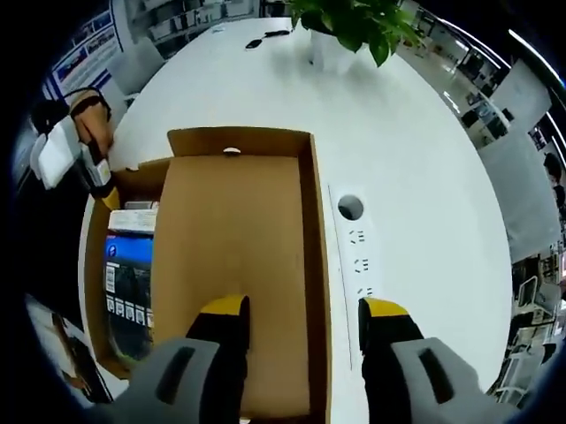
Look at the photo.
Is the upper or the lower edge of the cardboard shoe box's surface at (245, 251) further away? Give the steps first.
Normal (right, down, forward): [0.11, -0.35, -0.93]
Result: The upper edge

